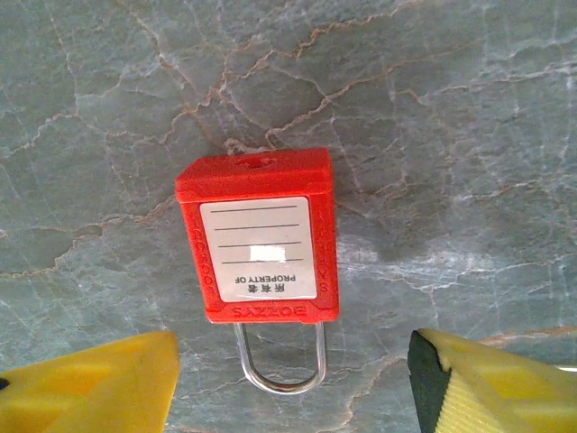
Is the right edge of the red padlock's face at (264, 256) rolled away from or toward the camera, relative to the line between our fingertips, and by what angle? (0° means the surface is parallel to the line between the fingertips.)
Toward by 5 degrees
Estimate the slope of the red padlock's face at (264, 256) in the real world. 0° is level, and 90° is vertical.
0 degrees
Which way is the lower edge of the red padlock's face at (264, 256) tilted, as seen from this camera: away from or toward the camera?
Away
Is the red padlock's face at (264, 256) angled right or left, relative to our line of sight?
Left
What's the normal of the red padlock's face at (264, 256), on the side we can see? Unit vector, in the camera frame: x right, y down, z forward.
(-0.09, 0.41, -0.91)
